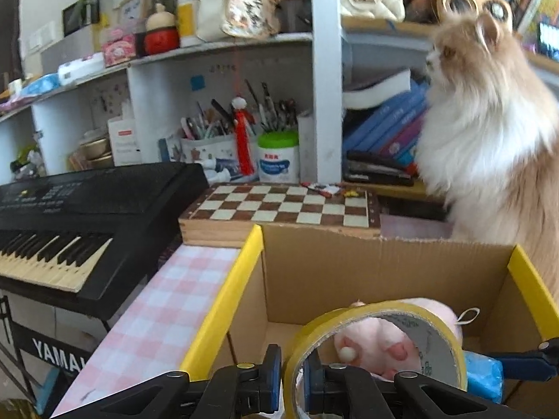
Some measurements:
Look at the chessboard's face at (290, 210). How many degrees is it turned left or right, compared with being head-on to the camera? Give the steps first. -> Normal (right, down, forward): (-0.06, -0.90, -0.44)
Result: 5° left.
